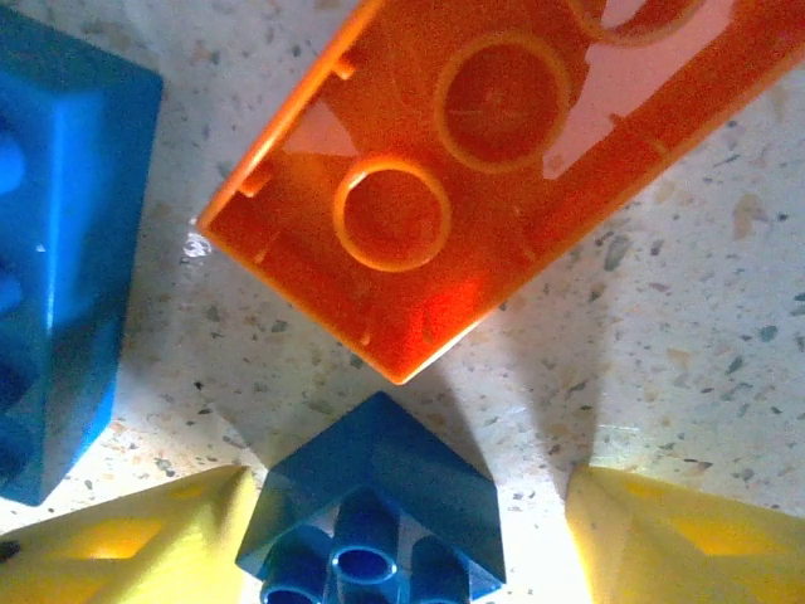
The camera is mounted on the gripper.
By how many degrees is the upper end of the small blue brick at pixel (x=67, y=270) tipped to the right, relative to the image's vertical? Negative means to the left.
5
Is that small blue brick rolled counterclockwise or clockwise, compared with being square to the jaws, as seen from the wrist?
clockwise
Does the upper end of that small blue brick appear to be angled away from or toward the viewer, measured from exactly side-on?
toward the viewer
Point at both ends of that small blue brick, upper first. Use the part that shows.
(x=89, y=37) and (x=45, y=502)
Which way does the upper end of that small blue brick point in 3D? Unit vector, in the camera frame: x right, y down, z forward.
(0.40, -0.79, -0.46)
